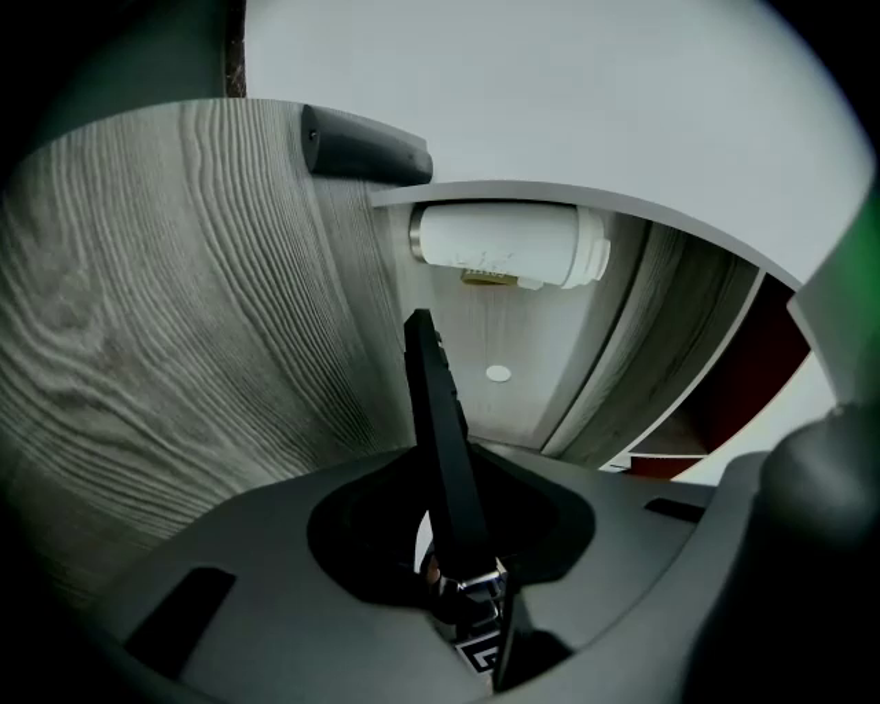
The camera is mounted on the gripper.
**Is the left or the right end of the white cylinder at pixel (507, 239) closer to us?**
Right

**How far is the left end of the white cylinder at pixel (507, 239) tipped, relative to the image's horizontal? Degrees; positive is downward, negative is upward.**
-6

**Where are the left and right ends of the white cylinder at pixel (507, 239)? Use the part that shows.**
(411, 235) and (608, 255)

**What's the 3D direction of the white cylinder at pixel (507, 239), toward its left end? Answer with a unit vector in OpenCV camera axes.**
(-0.91, -0.22, 0.34)

